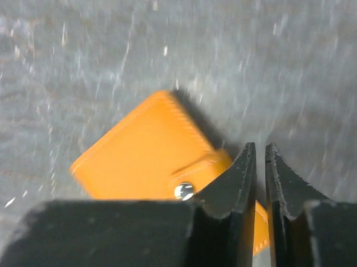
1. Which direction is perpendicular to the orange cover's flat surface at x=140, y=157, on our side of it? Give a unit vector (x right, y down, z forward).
x=-0.48, y=0.11, z=-0.87
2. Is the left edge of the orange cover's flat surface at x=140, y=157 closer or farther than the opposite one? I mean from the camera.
Farther
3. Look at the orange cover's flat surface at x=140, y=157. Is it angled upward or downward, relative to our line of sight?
Down
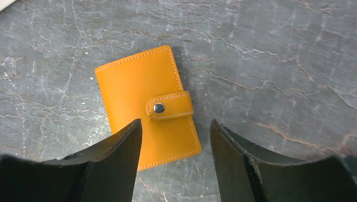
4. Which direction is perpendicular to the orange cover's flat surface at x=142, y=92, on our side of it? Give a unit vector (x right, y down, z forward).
x=-0.08, y=0.04, z=-1.00
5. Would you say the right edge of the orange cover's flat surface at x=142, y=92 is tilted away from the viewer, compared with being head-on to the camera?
No
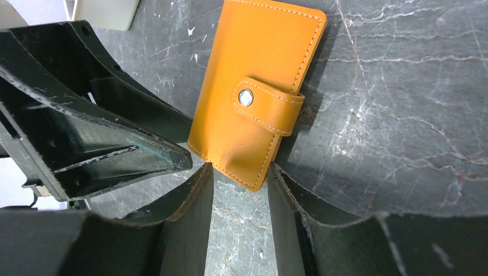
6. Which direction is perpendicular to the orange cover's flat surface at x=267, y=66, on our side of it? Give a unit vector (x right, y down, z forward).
x=-0.56, y=0.09, z=-0.82
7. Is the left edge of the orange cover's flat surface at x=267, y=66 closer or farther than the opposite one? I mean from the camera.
Farther
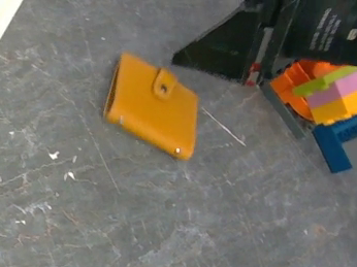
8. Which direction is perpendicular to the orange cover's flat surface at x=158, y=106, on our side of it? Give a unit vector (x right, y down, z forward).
x=0.69, y=-0.38, z=-0.61
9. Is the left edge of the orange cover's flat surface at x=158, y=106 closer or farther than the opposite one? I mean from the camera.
Closer
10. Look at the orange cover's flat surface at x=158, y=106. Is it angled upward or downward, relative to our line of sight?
Up
